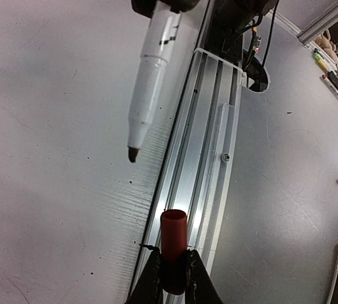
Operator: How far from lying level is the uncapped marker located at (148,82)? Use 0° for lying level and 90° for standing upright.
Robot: 27°
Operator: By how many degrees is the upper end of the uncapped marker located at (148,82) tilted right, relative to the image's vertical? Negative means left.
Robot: 14
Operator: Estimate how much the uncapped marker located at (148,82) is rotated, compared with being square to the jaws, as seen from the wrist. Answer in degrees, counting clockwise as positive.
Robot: 14
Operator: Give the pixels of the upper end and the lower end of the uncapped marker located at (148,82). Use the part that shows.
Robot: (170,3) and (131,162)
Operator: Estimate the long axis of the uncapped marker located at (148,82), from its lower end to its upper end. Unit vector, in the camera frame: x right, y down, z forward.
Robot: x=0.22, y=-0.96, z=-0.15
